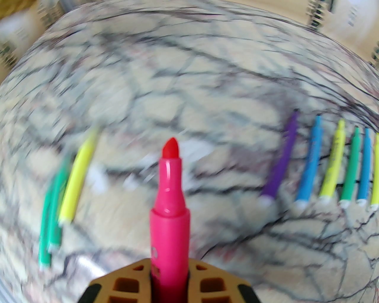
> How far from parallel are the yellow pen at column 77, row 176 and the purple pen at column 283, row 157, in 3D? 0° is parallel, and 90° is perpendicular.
21°
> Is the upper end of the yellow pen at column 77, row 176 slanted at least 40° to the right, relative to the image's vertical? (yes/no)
no
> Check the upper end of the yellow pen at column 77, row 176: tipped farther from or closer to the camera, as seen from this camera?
farther
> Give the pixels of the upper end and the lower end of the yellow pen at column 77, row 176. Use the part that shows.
column 95, row 127 and column 63, row 226
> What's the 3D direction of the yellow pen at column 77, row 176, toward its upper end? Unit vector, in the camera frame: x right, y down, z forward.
x=0.15, y=-0.89, z=0.43
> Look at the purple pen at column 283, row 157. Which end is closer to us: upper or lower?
lower
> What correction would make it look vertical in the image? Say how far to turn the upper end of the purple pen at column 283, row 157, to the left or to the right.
turn it 18° left
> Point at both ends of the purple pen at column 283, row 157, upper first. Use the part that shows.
column 296, row 108 and column 265, row 205
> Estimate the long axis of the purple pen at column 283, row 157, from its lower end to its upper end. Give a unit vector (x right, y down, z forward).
x=0.49, y=-0.80, z=0.35
